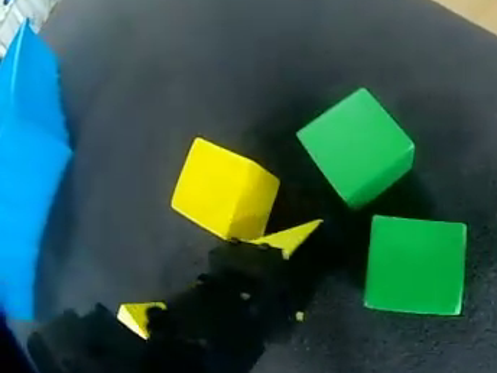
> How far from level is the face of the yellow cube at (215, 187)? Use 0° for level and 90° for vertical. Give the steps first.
Normal (right, down, forward): (-0.41, -0.20, -0.89)
Up: (-0.46, -0.22, -0.86)
Result: 3°
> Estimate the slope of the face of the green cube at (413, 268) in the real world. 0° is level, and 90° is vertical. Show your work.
Normal (right, down, forward): (-0.46, -0.23, -0.86)
Up: (-0.46, -0.22, -0.86)
Result: 1°
